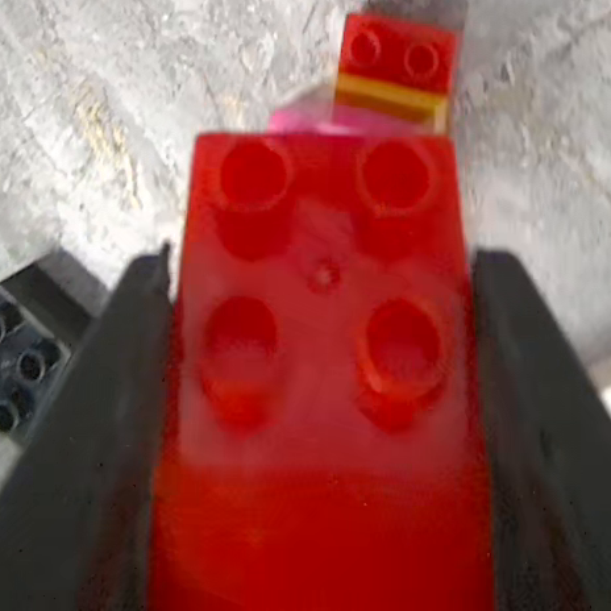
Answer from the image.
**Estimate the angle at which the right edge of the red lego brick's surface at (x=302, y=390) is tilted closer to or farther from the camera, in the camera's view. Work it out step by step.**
Normal (right, down, forward): x=-0.02, y=-0.15, z=-0.99
Result: 1 degree closer

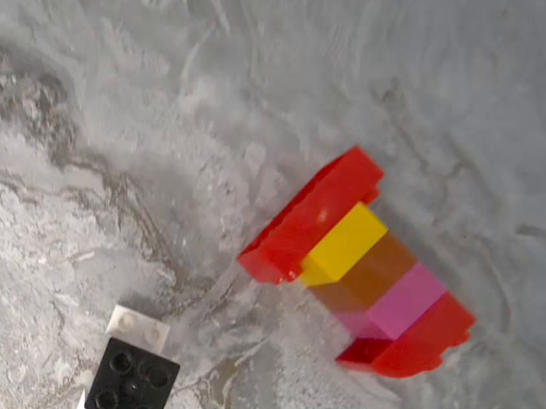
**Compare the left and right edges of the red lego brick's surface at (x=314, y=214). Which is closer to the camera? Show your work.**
Normal (right, down, forward): x=0.34, y=-0.23, z=-0.91
Result: left

